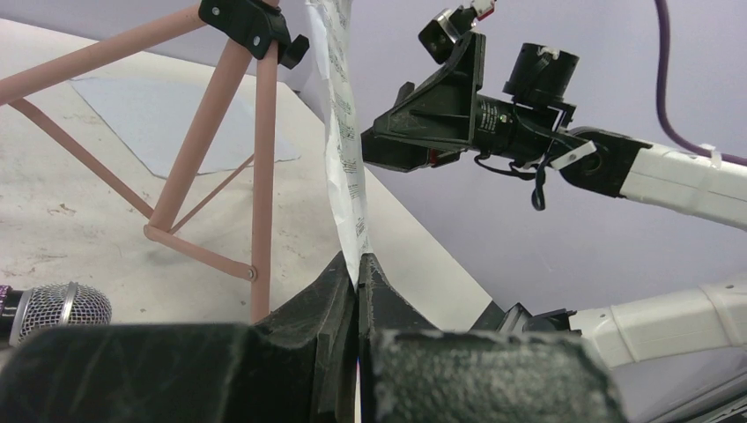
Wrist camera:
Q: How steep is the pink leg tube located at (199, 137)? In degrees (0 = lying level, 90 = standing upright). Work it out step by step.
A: Ends: upper (241, 45); lower (158, 229)
Axis, lower to upper (right, down, forward): x=0.56, y=-0.70, z=-0.44
Up: x=0.57, y=-0.70, z=-0.44
Result: 90°
